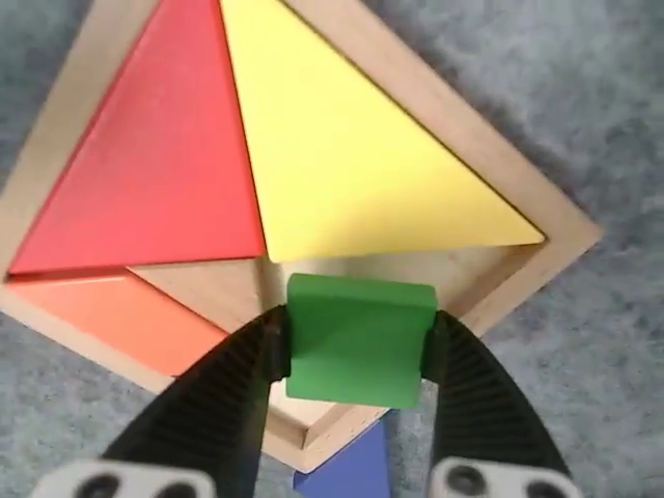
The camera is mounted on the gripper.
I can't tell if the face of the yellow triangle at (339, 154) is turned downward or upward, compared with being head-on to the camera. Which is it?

down

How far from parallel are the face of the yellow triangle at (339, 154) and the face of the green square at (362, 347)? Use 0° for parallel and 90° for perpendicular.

4 degrees

